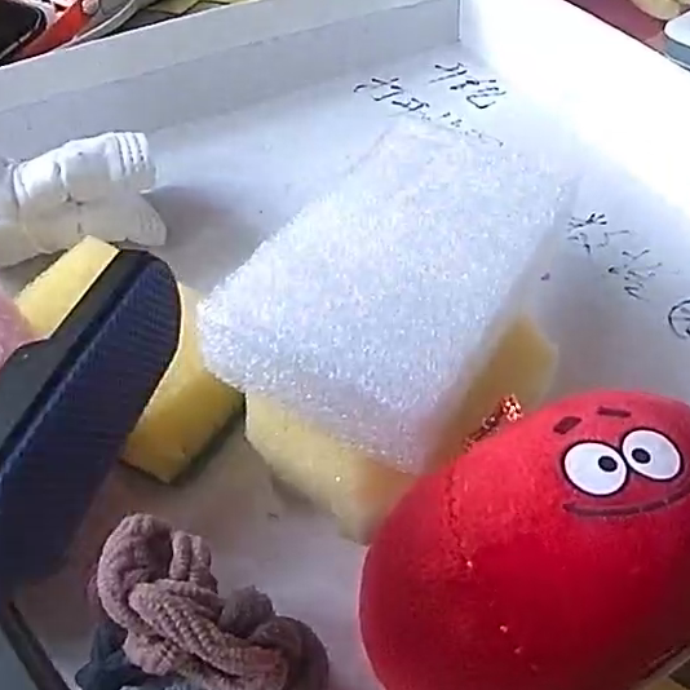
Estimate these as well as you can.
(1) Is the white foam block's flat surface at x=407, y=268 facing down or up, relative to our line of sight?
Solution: Up.
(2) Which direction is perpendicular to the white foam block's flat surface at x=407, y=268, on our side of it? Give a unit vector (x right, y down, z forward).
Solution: x=0.03, y=-0.64, z=-0.77
